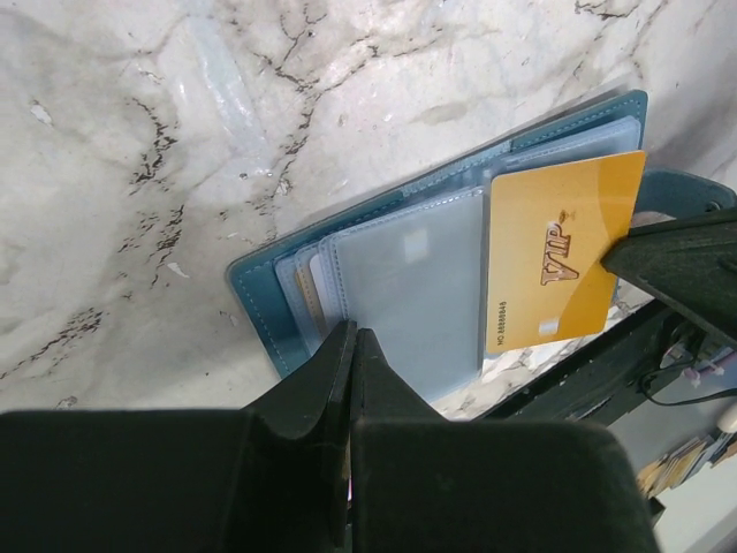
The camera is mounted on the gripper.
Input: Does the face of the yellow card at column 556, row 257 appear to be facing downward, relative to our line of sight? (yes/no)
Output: yes
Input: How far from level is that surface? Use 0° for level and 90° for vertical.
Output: 18 deg
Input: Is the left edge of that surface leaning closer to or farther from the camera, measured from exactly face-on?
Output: closer to the camera
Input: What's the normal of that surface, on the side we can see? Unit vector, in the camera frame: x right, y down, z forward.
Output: (0.16, 0.56, -0.81)
